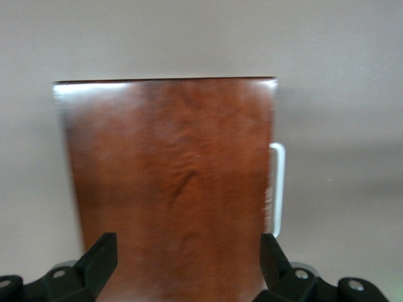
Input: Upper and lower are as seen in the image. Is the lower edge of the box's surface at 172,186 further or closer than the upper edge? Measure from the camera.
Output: further
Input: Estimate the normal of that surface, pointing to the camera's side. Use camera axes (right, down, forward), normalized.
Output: (0.02, 0.23, -0.97)
